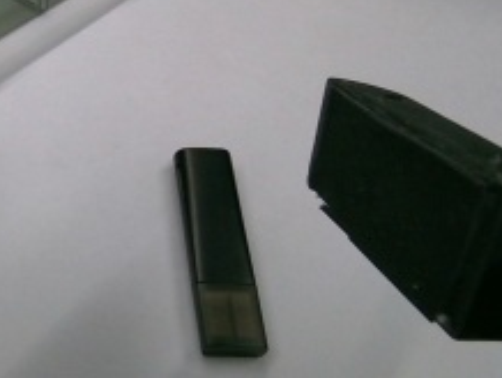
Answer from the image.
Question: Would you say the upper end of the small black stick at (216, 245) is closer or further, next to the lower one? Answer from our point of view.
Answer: further

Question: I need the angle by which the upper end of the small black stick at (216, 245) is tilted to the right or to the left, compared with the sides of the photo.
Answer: left by 9°

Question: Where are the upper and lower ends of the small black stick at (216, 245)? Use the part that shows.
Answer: (200, 146) and (234, 357)

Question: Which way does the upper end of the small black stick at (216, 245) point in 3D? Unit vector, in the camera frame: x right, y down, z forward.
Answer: x=-0.16, y=-0.84, z=0.51

